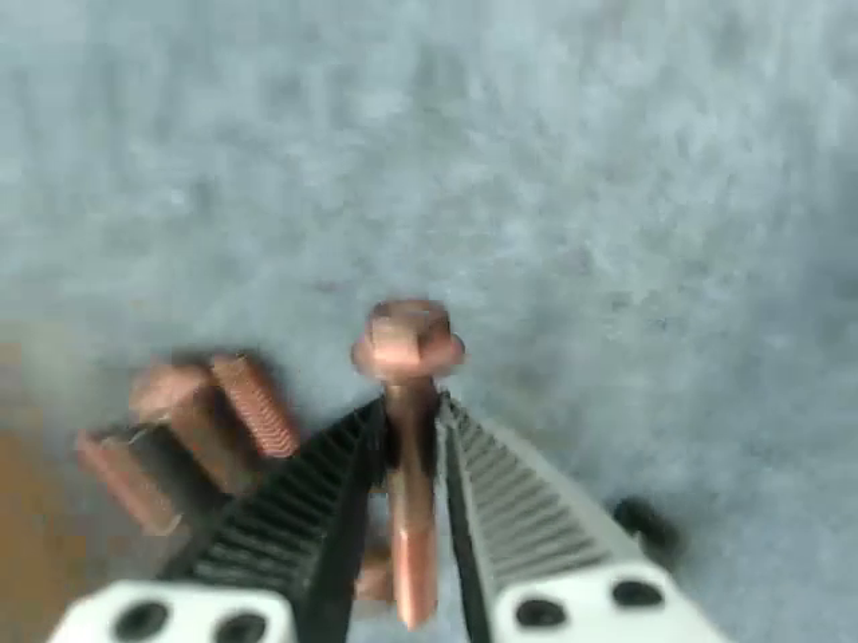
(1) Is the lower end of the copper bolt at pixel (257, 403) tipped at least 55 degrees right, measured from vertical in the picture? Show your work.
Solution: Ends: lower (289, 456); upper (224, 350)
Result: No.
